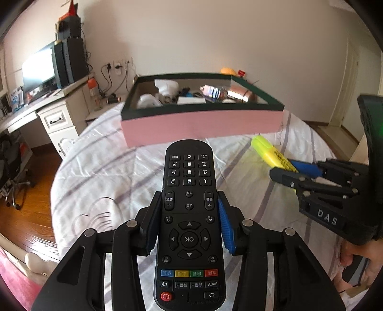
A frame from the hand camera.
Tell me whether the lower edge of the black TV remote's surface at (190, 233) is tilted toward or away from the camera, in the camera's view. Toward.
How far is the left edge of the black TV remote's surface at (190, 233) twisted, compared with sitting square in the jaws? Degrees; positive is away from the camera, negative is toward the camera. 3
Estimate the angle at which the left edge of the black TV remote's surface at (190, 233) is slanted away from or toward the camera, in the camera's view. 1 deg away.
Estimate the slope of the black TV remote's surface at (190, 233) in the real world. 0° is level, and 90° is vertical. 7 deg.
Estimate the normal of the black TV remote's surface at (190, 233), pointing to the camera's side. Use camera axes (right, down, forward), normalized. x=-0.02, y=-0.66, z=-0.75
